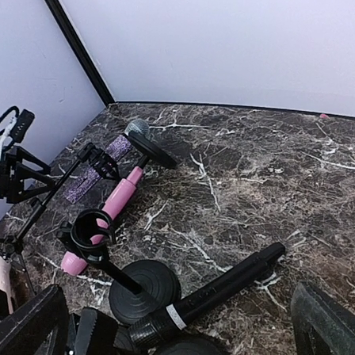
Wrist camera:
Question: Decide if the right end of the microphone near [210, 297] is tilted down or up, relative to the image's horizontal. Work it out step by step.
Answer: Ends: right [283, 245]; left [132, 341]
Result: up

